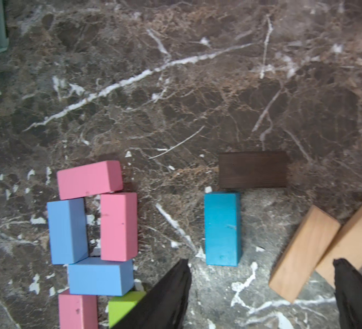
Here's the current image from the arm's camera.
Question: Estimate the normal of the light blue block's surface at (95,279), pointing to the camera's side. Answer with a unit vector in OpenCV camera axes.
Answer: [-0.52, 0.04, -0.85]

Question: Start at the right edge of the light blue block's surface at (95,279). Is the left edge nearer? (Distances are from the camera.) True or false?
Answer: false

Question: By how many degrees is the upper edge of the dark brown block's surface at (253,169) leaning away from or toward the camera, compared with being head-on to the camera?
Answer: toward the camera by 2 deg

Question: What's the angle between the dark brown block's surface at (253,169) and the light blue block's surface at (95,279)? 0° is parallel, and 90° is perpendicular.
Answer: 2 deg

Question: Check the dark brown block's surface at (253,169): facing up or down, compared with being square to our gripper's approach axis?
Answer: up

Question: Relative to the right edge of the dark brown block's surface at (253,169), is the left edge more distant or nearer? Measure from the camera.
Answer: more distant

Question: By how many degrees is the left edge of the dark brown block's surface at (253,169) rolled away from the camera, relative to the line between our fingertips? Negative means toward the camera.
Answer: 8

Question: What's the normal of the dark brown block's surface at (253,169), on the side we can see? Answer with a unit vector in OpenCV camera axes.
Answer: [-0.53, 0.01, -0.85]

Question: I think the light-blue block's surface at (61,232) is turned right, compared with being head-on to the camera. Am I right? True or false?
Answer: false

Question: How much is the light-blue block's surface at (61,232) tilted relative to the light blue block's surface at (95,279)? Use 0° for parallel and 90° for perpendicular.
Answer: 2 deg

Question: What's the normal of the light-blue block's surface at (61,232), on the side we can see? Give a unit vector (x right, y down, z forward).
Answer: [-0.52, 0.00, -0.85]

